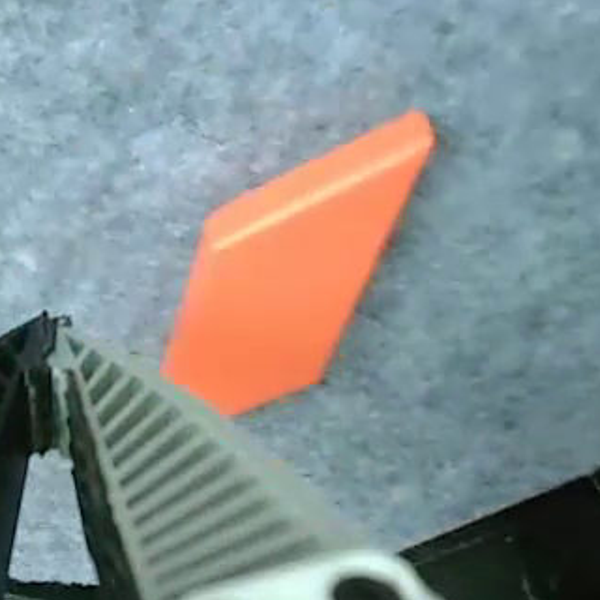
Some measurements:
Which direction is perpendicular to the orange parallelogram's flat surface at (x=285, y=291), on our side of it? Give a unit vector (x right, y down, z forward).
(0.09, 0.64, -0.76)
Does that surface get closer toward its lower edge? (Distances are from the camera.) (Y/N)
N
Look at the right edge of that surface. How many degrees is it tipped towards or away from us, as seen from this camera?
6° away from us.
